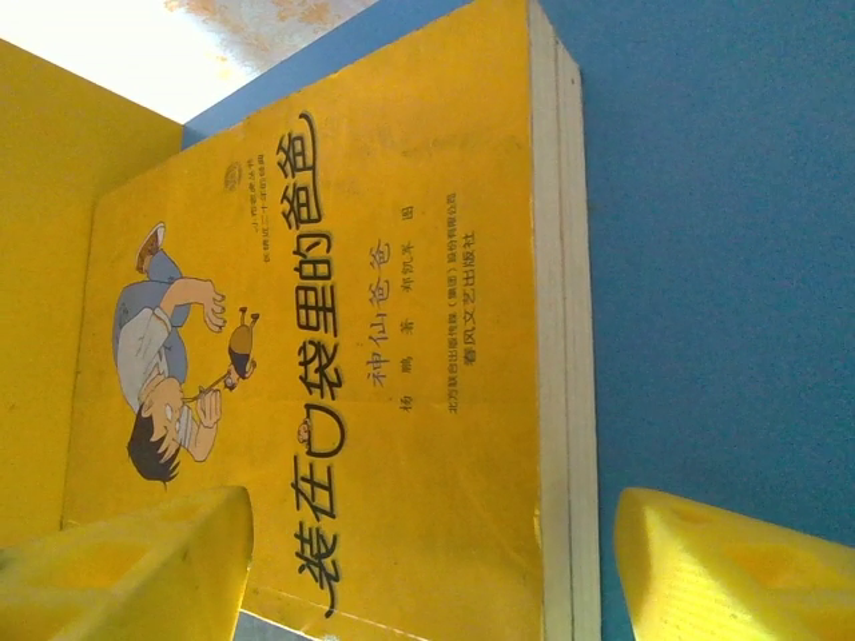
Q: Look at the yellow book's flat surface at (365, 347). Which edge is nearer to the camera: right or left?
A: Right
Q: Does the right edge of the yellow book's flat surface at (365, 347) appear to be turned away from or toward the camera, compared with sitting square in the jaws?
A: Toward
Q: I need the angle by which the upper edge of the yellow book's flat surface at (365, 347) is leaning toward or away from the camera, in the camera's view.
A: 6° away
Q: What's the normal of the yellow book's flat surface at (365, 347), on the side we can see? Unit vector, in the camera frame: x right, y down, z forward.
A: x=-0.61, y=-0.12, z=-0.78
